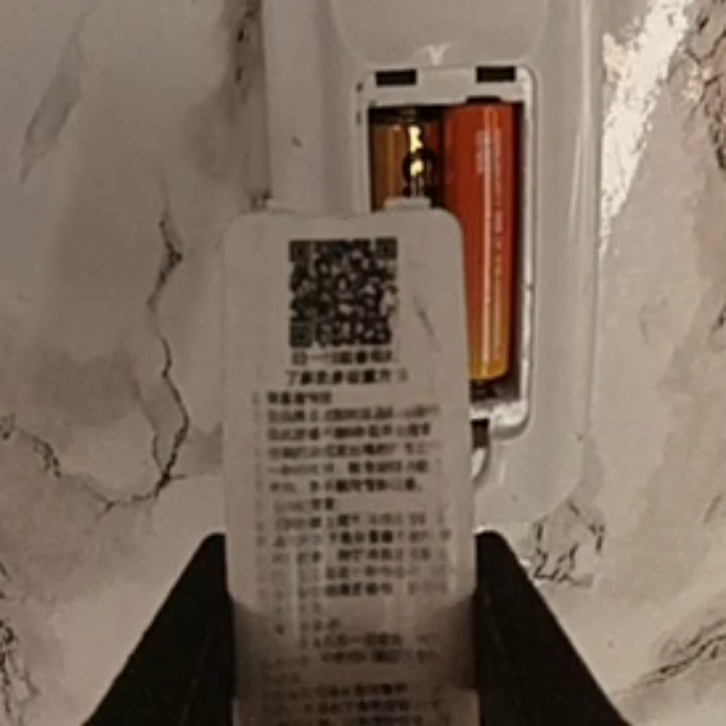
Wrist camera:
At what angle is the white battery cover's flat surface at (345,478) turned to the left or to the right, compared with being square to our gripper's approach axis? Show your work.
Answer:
Normal (right, down, forward): [0.01, -0.02, -1.00]
Fingers: [-0.01, -0.64, 0.76]
Result: 1° right
